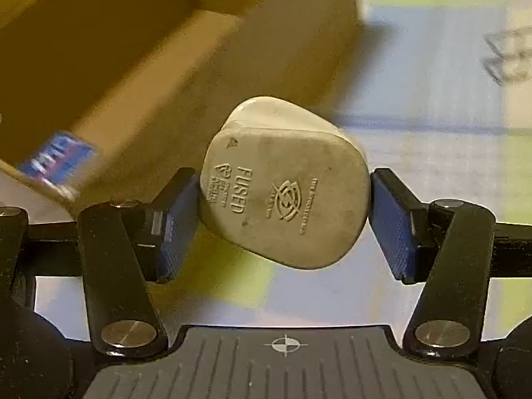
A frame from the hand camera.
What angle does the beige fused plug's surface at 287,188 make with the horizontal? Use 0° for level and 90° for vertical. 53°
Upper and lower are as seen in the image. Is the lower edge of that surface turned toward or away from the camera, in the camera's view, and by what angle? 14° away from the camera
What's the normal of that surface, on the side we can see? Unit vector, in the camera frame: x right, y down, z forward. x=-0.14, y=0.27, z=-0.95
